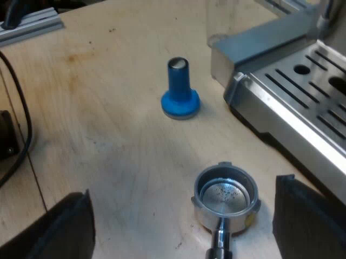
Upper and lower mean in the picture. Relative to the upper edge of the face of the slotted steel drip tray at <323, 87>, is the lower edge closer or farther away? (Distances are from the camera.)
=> Closer
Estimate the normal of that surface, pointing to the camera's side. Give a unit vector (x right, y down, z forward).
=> x=-0.04, y=-0.65, z=-0.76
